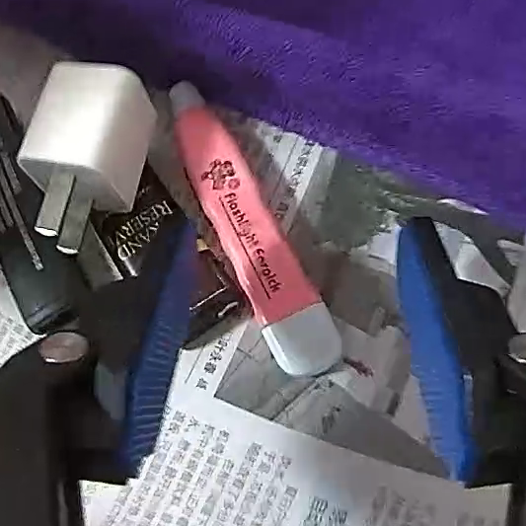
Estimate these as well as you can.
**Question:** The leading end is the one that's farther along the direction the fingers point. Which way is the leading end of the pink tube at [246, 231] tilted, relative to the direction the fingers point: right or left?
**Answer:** left

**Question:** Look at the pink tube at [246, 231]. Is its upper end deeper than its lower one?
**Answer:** yes

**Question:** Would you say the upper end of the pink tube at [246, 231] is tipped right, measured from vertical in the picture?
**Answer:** no

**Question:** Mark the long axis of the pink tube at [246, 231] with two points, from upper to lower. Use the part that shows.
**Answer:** [175, 85] and [322, 373]

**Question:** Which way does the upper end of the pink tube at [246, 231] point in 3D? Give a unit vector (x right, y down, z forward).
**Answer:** x=-0.43, y=-0.84, z=0.32

